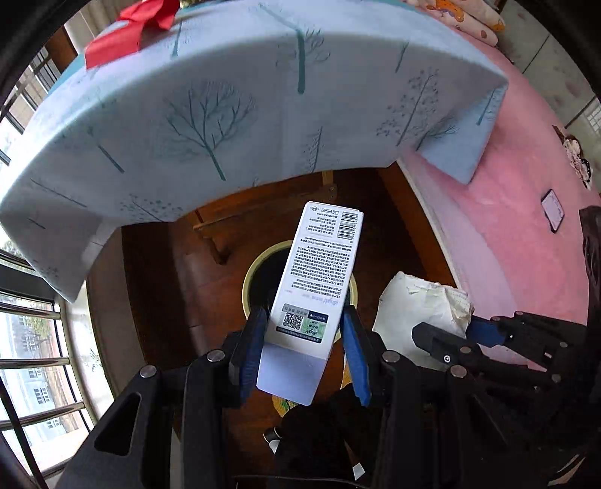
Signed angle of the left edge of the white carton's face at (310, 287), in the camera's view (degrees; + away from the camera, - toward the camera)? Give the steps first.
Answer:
Normal (right, down, forward): x=-0.12, y=-0.34, z=-0.93
Result: 4
